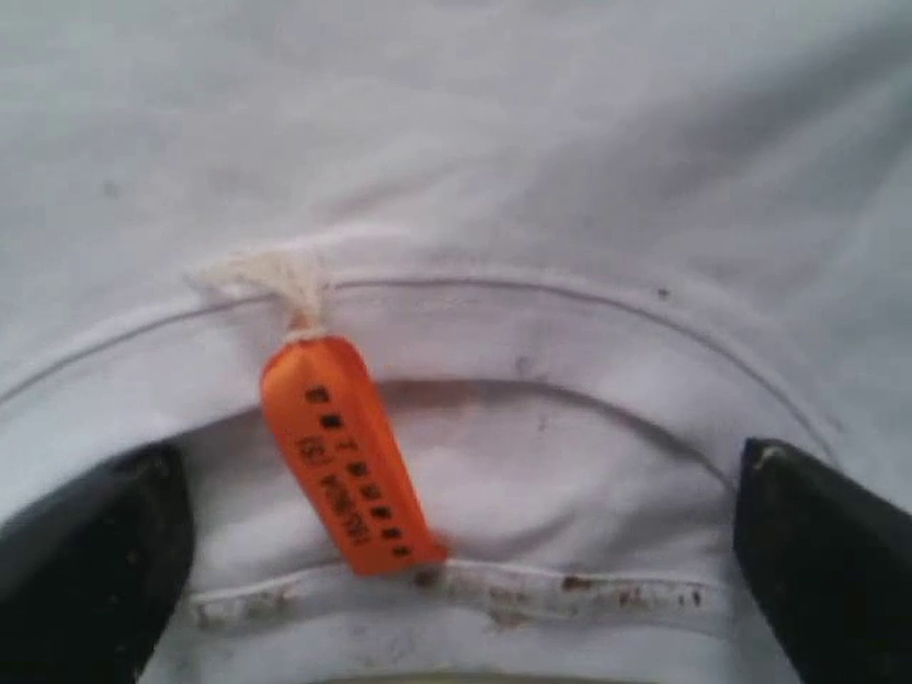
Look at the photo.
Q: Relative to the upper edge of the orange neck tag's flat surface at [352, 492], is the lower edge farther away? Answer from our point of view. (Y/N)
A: Y
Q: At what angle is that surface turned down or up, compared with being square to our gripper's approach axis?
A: Down by 9 degrees
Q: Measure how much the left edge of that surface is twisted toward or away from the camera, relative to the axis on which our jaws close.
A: Toward by 12 degrees
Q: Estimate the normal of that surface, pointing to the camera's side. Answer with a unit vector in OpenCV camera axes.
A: x=0.21, y=0.52, z=-0.83
